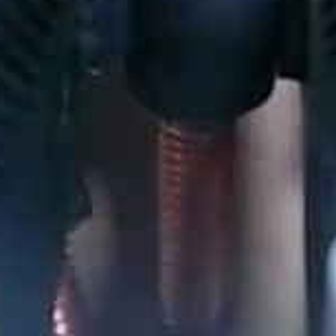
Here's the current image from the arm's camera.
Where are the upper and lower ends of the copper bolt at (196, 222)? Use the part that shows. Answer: (195, 121) and (196, 332)
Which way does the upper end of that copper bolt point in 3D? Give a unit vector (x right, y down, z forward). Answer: x=-0.01, y=-0.98, z=-0.18
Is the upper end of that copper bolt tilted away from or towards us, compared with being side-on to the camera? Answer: Towards us
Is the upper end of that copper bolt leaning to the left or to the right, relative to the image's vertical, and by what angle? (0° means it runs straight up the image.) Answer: 0 degrees
